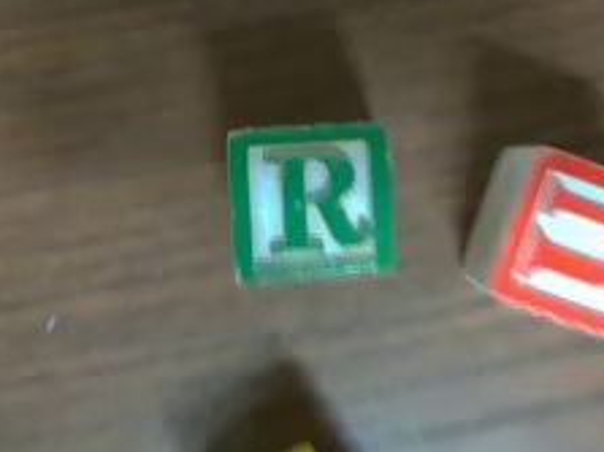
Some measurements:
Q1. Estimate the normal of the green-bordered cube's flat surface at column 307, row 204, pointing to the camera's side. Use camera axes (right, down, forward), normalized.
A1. (0.00, 0.08, -1.00)

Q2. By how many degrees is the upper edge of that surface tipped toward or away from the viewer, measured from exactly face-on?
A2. 3° toward the viewer

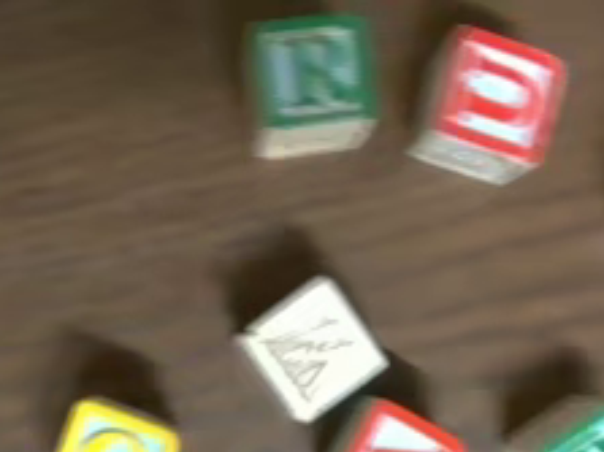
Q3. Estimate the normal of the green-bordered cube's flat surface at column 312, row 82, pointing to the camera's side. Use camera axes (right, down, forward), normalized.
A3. (0.14, -0.12, -0.98)

